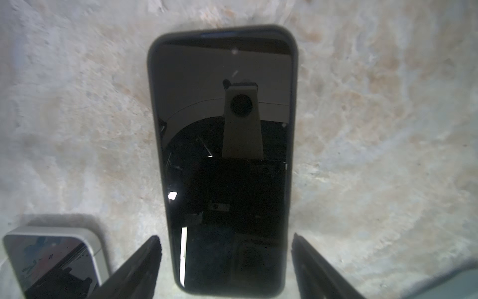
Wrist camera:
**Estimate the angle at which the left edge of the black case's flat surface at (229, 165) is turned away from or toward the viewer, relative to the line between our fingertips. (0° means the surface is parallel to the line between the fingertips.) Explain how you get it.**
Normal (right, down, forward): x=-0.01, y=0.21, z=-0.98
Line between the fingertips: x=1.00, y=0.00, z=0.08
Result: 5 deg away.

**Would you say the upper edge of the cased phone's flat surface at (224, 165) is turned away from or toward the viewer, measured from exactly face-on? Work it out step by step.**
Normal (right, down, forward): x=-0.01, y=0.21, z=-0.98
Result: Toward.

